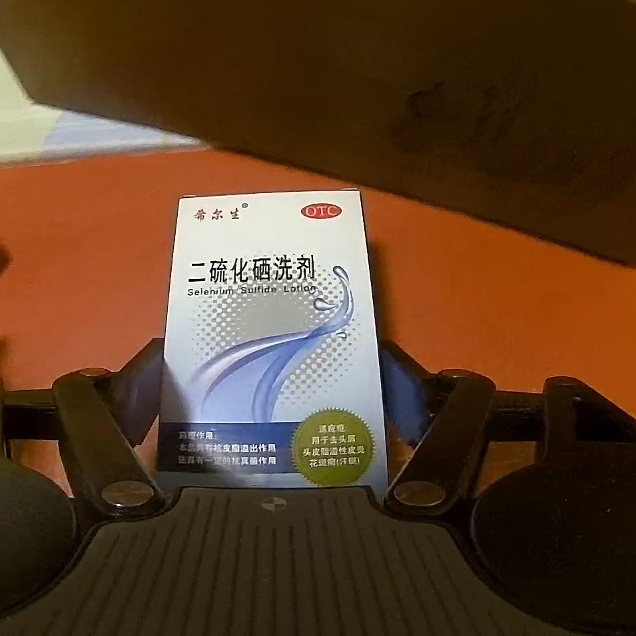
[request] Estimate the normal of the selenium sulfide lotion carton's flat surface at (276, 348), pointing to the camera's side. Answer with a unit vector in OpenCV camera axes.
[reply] (-0.01, -0.35, -0.94)
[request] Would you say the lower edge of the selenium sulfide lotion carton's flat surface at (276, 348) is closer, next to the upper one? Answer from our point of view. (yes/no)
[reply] Yes.
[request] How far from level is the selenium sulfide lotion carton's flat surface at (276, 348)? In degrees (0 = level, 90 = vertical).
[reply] 1 degree.
